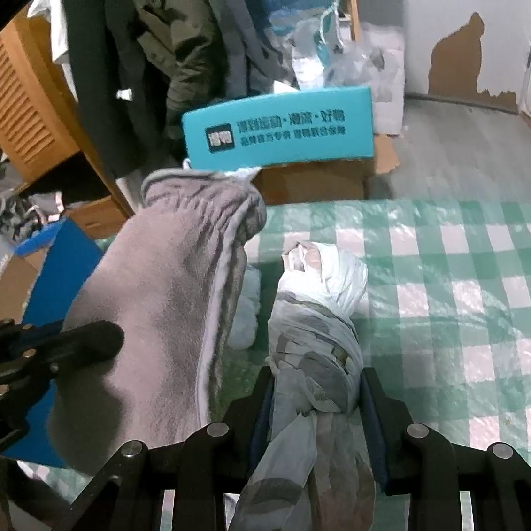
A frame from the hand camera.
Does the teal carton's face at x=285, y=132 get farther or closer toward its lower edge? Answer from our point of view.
Farther
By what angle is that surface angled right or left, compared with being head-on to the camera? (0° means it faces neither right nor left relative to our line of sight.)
Left by 6 deg
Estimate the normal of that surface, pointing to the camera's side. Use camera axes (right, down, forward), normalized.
(-0.15, 0.58, -0.80)
